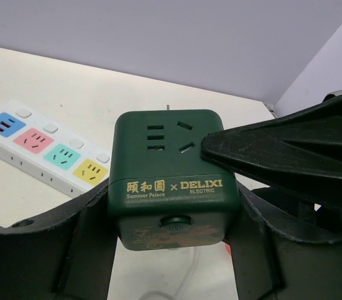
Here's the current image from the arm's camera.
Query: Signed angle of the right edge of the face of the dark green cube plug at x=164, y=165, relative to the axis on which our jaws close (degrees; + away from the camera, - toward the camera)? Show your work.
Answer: Normal (right, down, forward): [-0.01, -0.58, -0.82]
Line between the fingertips: [1.00, 0.01, -0.07]
Result: 3
